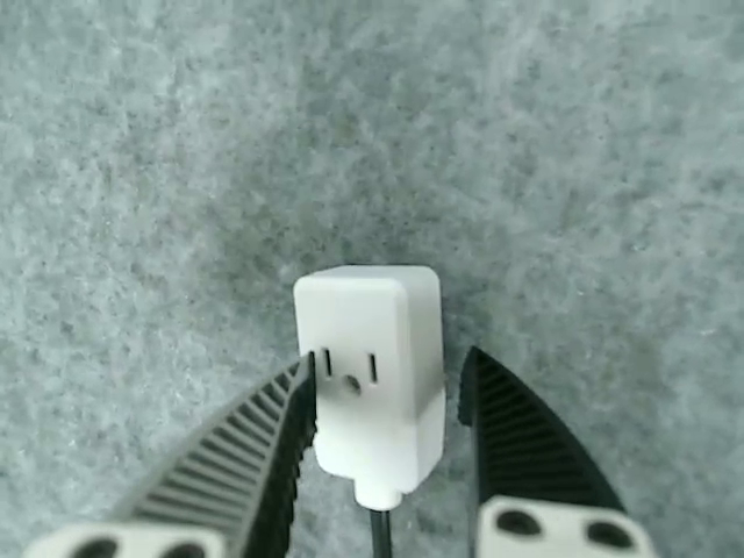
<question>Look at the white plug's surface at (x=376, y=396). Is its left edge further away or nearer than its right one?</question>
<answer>Further away</answer>
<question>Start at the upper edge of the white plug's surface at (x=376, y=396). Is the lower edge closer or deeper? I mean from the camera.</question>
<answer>Deeper</answer>
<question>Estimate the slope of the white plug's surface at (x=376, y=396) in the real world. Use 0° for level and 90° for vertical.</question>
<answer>10 degrees</answer>
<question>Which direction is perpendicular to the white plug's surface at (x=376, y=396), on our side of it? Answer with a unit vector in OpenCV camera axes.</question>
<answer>(-0.40, 0.18, -0.90)</answer>
